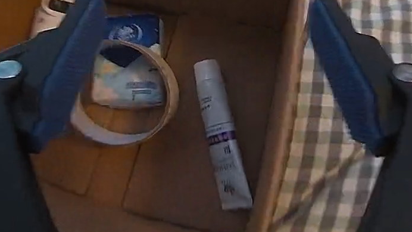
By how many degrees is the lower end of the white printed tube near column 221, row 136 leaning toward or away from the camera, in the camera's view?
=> 4° toward
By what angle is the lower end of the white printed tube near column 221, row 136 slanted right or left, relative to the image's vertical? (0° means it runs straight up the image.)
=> 13° right
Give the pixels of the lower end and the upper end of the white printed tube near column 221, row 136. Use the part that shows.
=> column 238, row 210 and column 205, row 60
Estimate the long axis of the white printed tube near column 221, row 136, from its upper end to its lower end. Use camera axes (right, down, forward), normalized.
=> (0.19, 0.97, -0.14)
